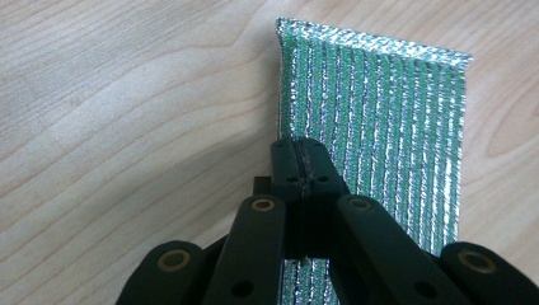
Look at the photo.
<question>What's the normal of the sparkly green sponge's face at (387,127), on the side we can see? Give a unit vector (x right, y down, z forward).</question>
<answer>(0.11, 0.01, -0.99)</answer>
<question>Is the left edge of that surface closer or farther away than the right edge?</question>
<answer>Closer</answer>
